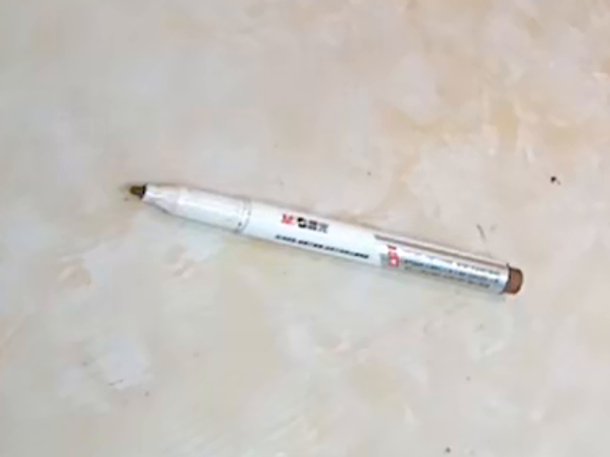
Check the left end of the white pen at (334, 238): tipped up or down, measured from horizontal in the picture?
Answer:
Up
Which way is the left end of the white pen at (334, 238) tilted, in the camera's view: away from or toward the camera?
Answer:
Toward
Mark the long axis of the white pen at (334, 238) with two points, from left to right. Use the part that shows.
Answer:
(128, 189) and (522, 282)
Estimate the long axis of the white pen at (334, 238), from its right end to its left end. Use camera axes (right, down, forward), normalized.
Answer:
(-0.90, -0.24, -0.37)
